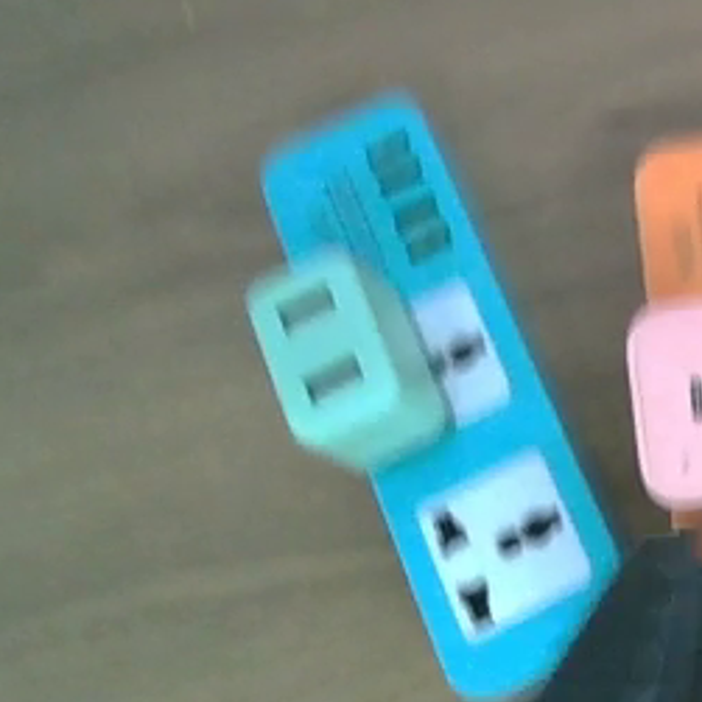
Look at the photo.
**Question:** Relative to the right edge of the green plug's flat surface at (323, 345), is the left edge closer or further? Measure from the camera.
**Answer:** Further.

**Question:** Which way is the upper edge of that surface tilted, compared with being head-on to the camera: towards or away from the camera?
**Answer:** Away.

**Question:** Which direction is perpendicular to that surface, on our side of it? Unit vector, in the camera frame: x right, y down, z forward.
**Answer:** [-0.34, -0.25, -0.91]

